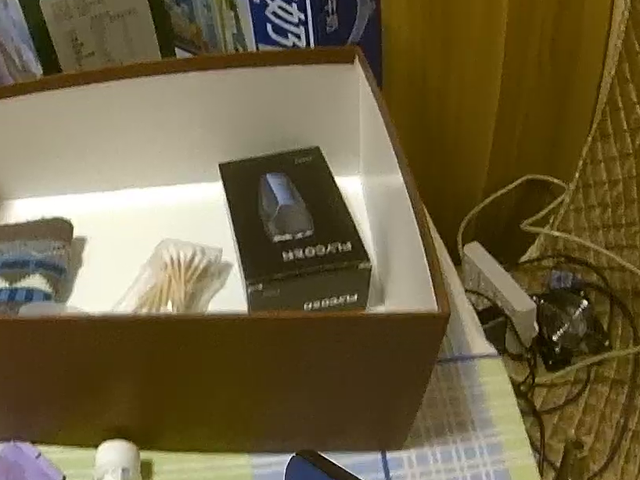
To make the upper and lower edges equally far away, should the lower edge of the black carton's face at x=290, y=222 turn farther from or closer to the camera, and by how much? turn it 48° farther from the camera
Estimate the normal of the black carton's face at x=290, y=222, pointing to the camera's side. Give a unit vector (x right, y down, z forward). (-0.01, -0.73, -0.69)
